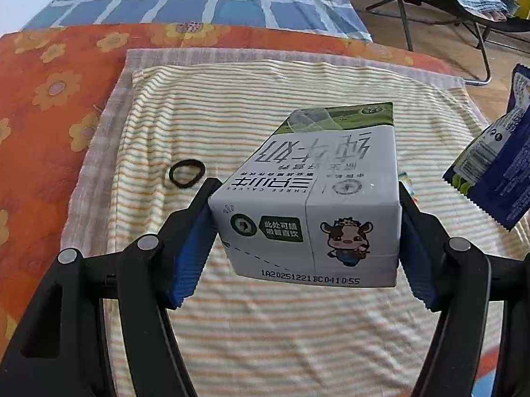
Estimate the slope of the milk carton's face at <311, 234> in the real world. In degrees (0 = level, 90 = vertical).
66°.
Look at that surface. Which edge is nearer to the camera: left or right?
Right.
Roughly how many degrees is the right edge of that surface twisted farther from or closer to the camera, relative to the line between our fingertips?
15° closer.
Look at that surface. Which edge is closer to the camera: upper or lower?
Upper.
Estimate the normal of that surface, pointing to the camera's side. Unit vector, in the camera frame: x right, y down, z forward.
x=-0.36, y=0.51, z=-0.78
